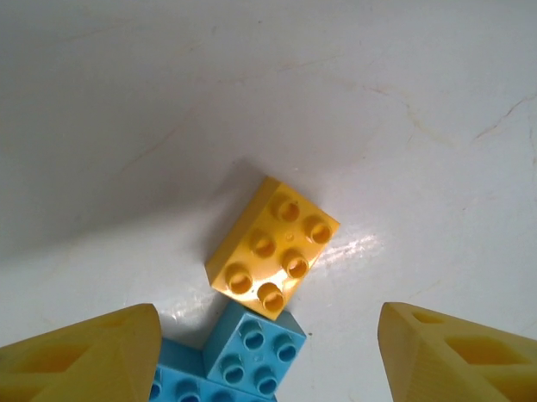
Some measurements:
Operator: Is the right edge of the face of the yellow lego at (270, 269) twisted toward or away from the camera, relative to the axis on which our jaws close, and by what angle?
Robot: Away by 16°
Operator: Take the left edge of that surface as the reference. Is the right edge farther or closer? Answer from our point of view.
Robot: Farther
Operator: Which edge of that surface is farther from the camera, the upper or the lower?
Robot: Lower
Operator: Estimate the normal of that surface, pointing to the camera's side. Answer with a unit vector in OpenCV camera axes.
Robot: x=0.27, y=0.18, z=-0.95
